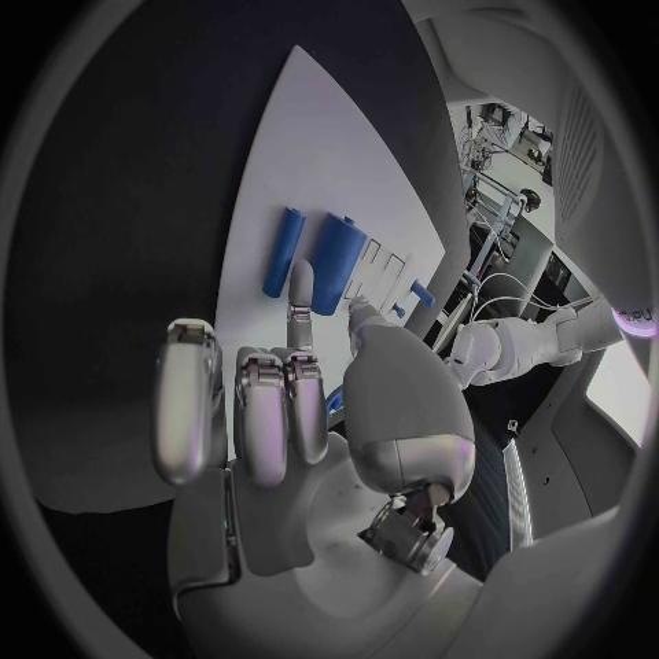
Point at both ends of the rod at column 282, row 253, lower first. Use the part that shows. column 270, row 296 and column 296, row 210
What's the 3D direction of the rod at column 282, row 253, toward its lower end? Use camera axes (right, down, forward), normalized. x=-0.43, y=0.77, z=0.47
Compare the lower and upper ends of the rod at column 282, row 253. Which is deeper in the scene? the lower end
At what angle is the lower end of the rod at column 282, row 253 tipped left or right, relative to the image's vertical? left by 17°
